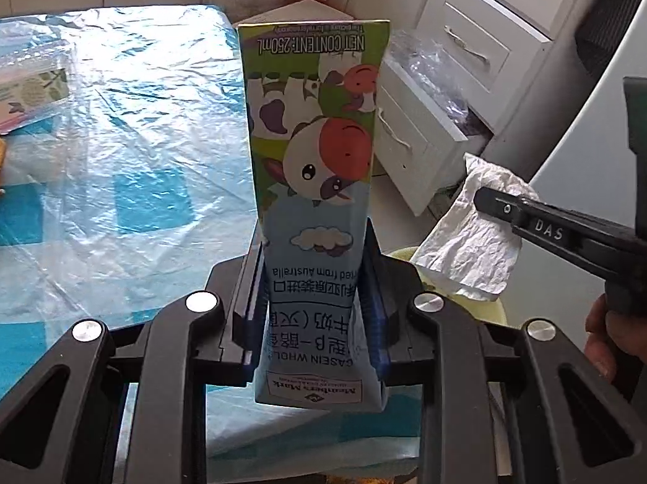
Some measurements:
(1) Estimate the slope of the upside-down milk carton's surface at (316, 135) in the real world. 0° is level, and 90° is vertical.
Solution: 67°
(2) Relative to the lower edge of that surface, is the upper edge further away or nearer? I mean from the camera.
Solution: Nearer
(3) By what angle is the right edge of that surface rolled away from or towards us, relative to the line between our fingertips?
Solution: Towards by 5°
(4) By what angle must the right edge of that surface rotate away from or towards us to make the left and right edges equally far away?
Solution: Turn it away from us by 3°
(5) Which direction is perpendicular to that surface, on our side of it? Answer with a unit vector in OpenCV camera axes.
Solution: (-0.04, 0.50, -0.87)
